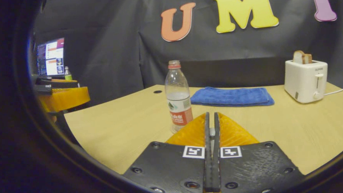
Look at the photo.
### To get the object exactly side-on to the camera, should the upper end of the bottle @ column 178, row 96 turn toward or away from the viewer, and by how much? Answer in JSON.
{"turn": "away", "degrees": 18}

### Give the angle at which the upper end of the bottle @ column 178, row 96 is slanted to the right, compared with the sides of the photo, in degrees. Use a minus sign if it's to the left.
-9

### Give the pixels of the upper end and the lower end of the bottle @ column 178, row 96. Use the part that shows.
column 173, row 60 and column 185, row 131

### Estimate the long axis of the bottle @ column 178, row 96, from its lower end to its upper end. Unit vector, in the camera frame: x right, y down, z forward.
[-0.13, -0.95, -0.27]

